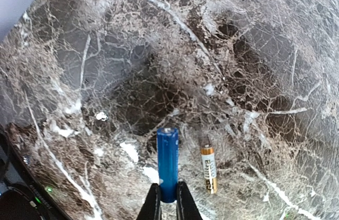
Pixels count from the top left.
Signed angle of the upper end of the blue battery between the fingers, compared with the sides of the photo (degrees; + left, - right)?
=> 1
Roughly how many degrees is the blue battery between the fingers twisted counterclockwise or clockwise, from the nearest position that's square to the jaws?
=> 0°
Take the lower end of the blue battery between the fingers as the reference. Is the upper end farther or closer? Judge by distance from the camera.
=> closer
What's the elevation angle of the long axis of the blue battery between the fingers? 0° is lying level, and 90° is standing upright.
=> 4°
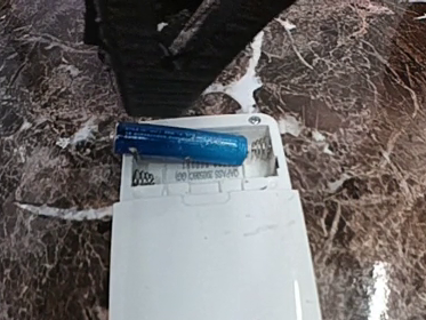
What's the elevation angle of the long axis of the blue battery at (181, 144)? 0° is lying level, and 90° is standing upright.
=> 9°
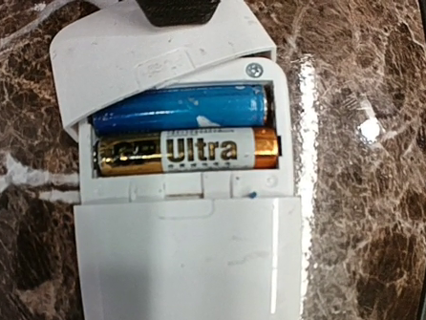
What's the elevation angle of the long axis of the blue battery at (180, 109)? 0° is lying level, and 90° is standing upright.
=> 1°
